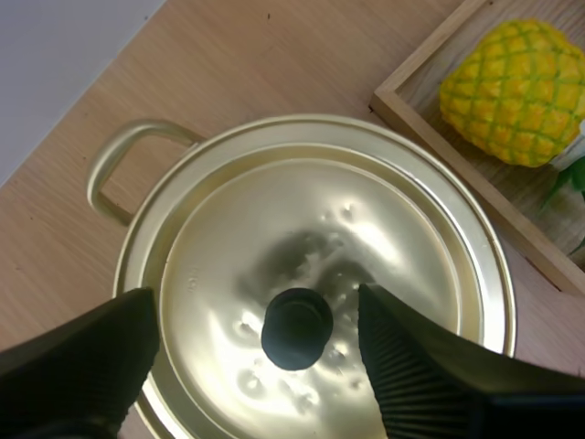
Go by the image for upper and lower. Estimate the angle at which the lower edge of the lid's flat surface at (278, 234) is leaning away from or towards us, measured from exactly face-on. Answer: away by 2°
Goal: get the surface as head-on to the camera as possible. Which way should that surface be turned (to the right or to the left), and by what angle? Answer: turn it right by 10°
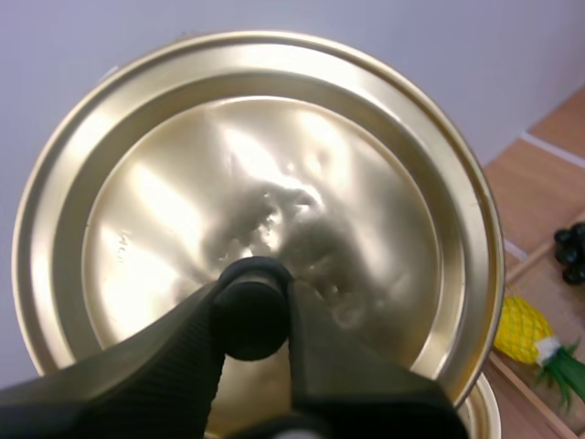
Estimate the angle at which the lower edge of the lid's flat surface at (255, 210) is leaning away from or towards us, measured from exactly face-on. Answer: away by 1°
